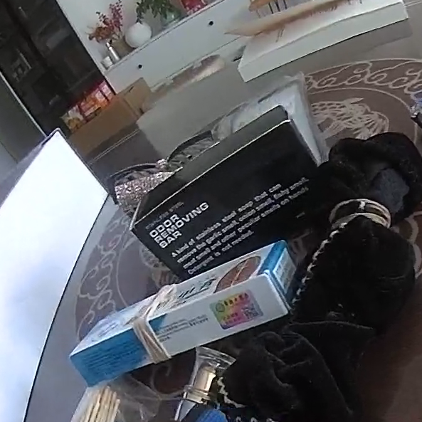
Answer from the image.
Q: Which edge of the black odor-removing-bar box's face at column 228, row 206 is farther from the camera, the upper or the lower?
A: lower
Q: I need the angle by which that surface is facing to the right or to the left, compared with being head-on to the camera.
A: right by 3°
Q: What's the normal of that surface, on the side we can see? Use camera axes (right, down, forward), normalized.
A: x=0.01, y=0.48, z=-0.88
